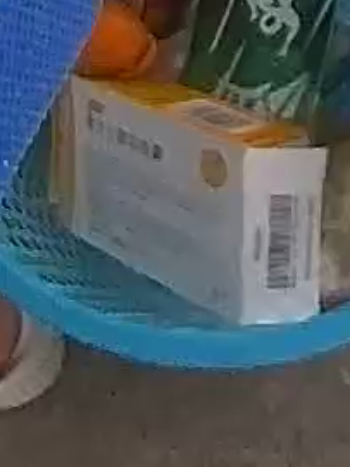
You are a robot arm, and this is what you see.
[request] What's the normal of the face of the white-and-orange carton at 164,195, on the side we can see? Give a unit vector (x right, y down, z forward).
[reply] x=-0.77, y=0.19, z=-0.61
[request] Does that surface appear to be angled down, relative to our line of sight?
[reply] yes
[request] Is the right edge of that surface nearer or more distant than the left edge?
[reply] nearer
